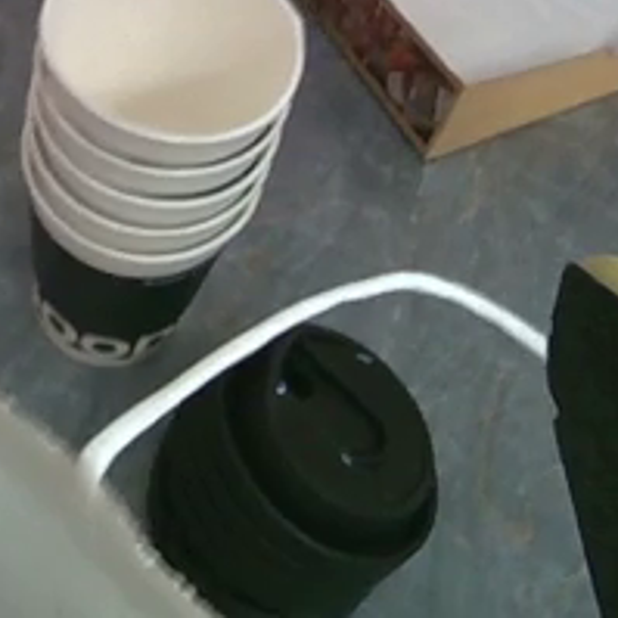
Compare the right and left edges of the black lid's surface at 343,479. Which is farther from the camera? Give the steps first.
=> Normal (right, down, forward): (0.51, -0.55, -0.66)
Result: the right edge
